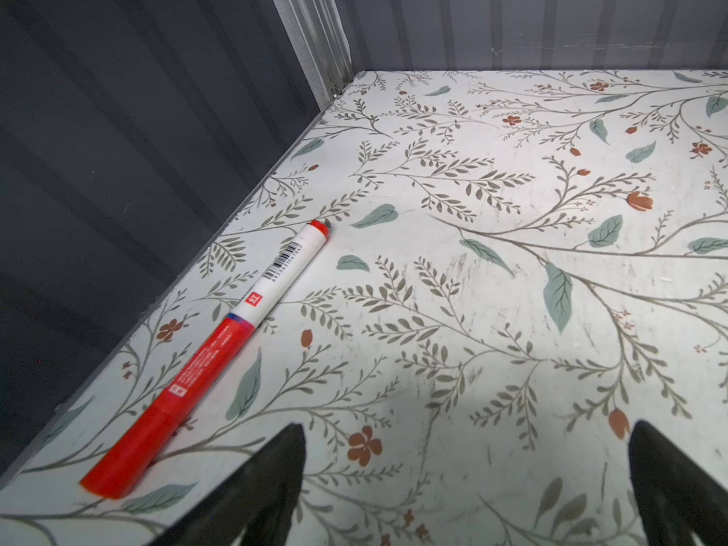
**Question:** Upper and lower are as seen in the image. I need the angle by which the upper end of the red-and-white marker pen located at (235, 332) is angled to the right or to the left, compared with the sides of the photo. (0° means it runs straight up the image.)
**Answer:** 39 deg right

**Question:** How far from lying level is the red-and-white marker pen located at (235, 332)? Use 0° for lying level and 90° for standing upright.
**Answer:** 0 deg

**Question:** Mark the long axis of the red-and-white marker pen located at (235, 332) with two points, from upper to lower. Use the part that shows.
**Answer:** (323, 223) and (101, 496)

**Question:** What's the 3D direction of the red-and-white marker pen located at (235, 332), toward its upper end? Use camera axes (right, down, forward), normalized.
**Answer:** (0.51, -0.77, 0.39)

